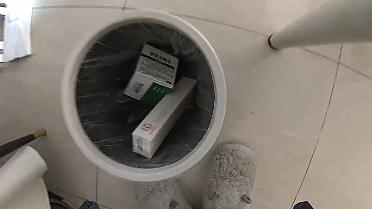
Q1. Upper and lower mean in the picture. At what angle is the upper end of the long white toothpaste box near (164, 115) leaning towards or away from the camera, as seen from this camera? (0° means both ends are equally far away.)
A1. Away from the camera by 41°.

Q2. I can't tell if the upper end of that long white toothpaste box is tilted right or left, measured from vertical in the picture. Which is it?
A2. Right.

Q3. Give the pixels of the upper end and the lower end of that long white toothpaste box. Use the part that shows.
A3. (194, 79) and (135, 153)

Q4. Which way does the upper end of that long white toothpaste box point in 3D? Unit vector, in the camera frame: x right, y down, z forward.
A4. (0.42, -0.57, 0.71)

